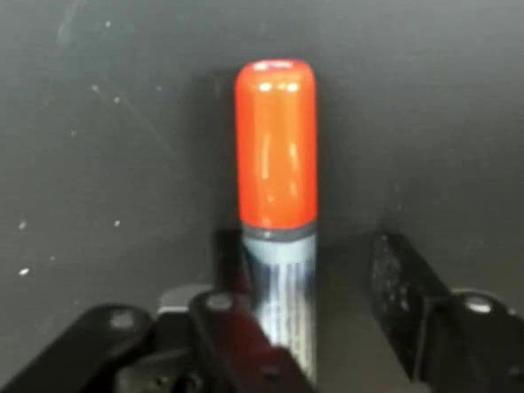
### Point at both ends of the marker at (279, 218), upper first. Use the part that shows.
(273, 59) and (286, 379)

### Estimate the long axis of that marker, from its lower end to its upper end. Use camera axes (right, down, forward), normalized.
(-0.05, -0.94, -0.35)

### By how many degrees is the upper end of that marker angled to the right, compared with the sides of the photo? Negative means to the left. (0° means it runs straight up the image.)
-2

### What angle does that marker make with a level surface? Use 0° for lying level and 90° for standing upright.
0 degrees

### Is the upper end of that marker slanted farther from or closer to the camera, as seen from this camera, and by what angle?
24 degrees closer

